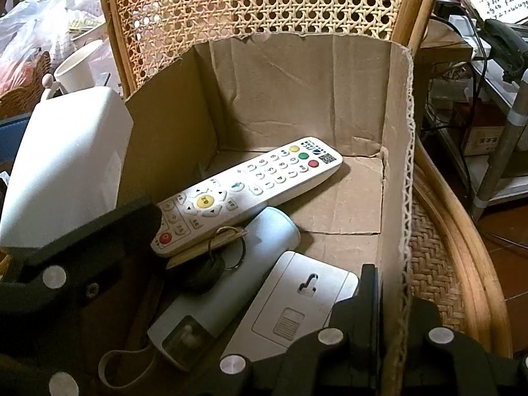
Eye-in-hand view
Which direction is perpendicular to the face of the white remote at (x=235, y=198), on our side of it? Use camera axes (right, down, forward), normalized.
(-0.05, -0.71, -0.71)
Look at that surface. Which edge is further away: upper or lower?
Upper
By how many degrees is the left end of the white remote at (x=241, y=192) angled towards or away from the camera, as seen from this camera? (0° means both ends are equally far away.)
19 degrees towards
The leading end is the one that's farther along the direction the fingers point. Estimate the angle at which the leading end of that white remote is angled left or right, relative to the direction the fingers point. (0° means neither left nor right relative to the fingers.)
43 degrees right
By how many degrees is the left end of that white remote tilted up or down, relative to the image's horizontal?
25 degrees down
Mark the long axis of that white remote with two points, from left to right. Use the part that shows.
(x=148, y=239) and (x=338, y=149)
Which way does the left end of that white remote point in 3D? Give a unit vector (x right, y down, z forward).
(-0.84, 0.41, -0.35)
